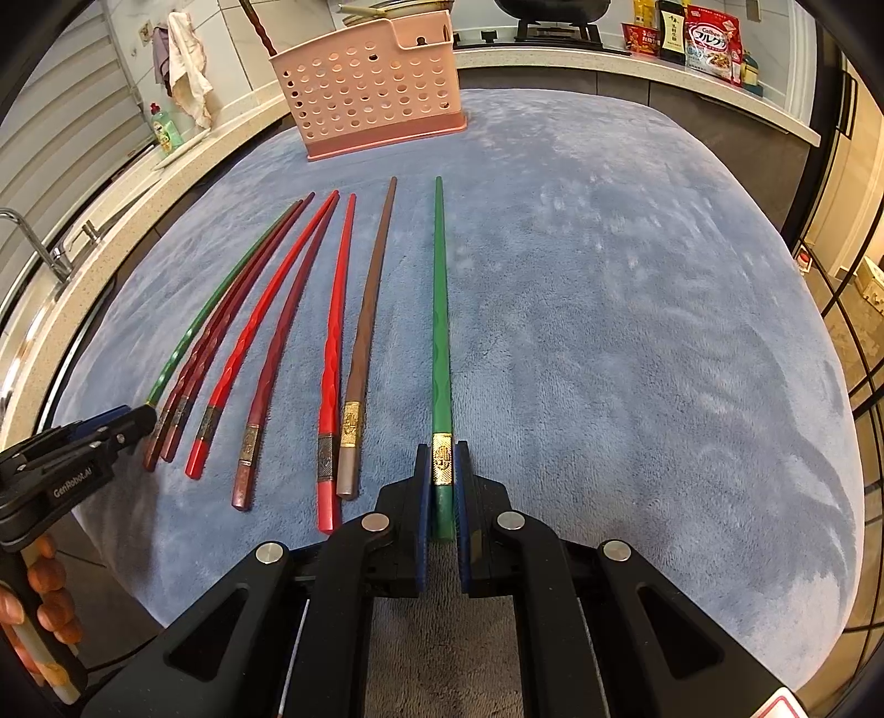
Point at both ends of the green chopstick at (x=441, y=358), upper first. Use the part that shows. (x=439, y=176) and (x=444, y=540)
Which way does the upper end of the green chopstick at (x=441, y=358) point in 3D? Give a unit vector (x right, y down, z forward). [-0.01, -0.82, 0.57]
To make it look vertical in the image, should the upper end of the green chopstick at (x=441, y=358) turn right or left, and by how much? turn it right by 1 degree
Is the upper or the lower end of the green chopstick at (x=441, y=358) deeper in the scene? upper
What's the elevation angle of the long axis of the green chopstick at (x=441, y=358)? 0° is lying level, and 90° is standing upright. 2 degrees
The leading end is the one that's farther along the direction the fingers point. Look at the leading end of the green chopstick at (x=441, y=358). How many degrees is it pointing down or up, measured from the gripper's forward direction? up by 42 degrees
